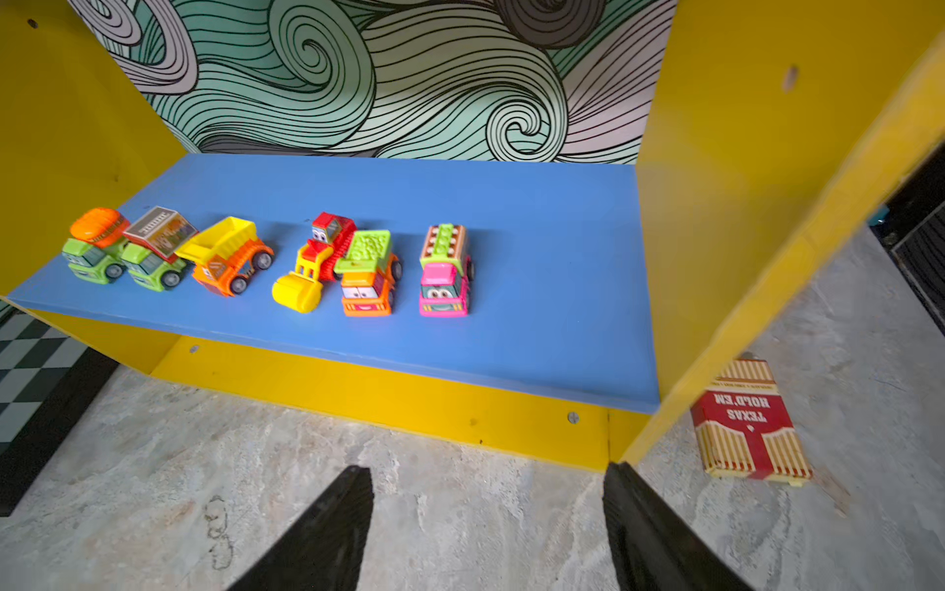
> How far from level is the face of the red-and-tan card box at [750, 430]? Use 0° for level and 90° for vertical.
1 deg
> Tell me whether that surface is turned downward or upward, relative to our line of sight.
up
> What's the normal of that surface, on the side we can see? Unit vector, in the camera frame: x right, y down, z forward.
(-0.11, -0.60, -0.79)
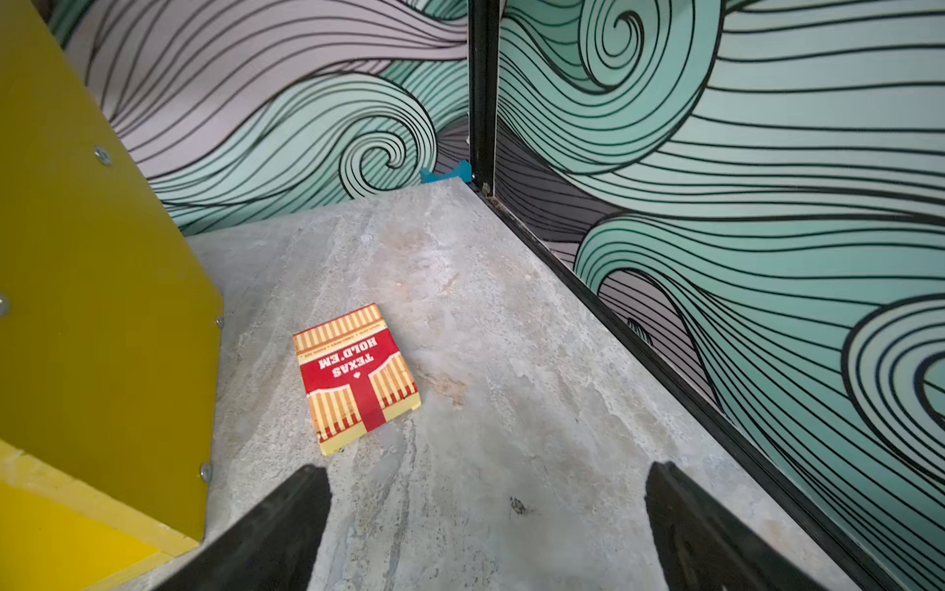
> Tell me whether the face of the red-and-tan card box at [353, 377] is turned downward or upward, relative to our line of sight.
up
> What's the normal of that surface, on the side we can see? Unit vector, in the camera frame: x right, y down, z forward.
(0.02, -0.75, -0.67)
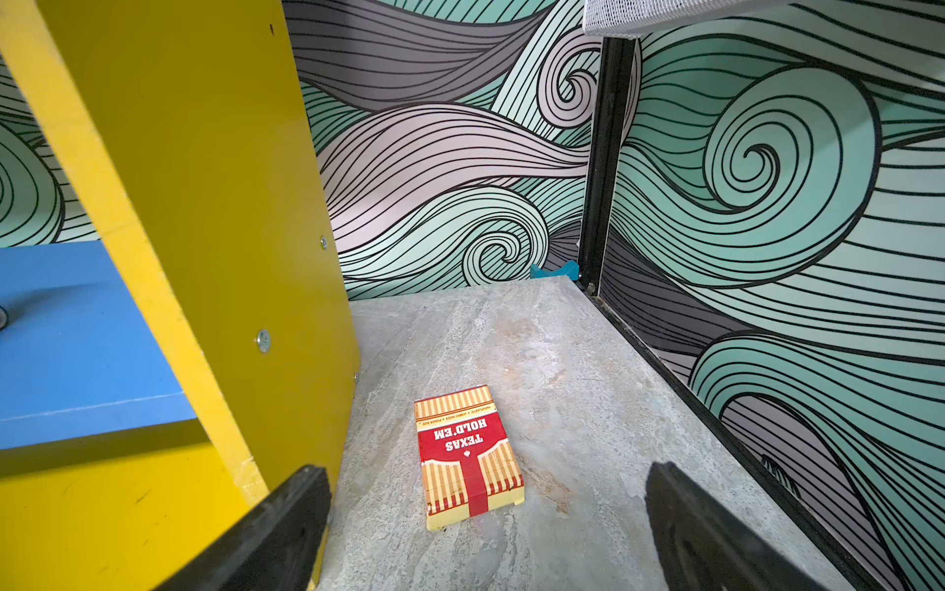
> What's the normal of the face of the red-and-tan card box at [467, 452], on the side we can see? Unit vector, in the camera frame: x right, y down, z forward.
(-0.03, -0.88, -0.48)
